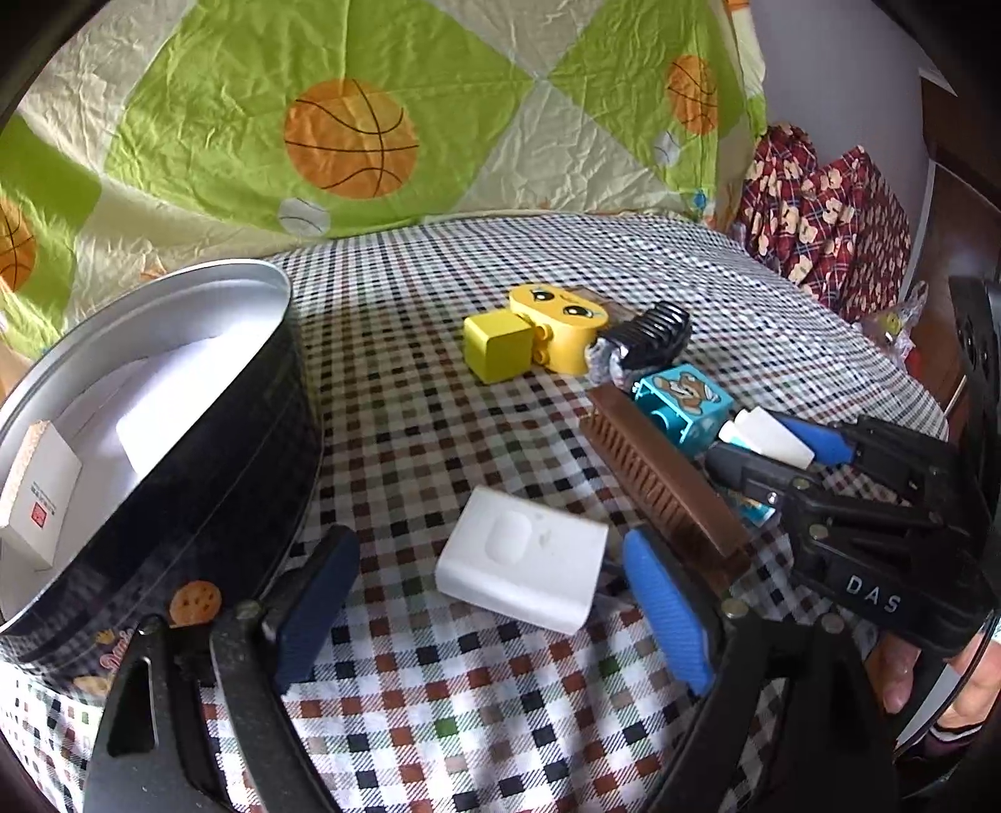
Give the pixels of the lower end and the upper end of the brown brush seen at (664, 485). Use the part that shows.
(737, 581) and (586, 393)
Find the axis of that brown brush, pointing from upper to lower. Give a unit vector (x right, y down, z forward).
(0.39, 0.60, -0.70)
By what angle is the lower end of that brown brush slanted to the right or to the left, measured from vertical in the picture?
To the right by 39°.
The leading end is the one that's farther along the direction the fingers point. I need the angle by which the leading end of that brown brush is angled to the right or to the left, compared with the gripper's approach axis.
To the left by 24°.
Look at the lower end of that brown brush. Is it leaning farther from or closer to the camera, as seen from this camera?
Closer to the camera.
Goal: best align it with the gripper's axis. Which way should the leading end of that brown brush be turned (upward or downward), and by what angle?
Turn it downward by 28°.
